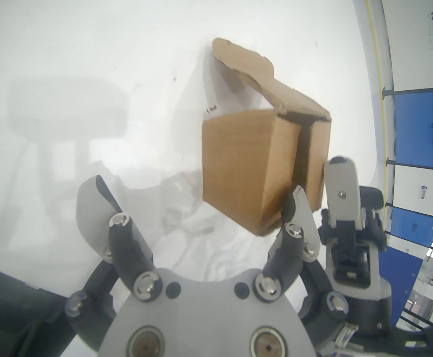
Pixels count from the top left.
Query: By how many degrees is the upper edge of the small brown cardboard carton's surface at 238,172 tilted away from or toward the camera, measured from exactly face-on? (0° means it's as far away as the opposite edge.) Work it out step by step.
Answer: Normal (right, down, forward): [-0.80, 0.12, -0.58]
Result: toward by 8°
